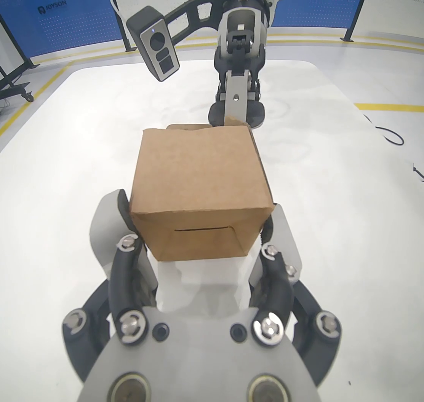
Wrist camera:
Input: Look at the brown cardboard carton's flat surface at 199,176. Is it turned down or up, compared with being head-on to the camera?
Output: up
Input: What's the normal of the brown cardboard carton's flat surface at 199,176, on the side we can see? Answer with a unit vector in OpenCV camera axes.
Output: x=0.02, y=-0.58, z=-0.82
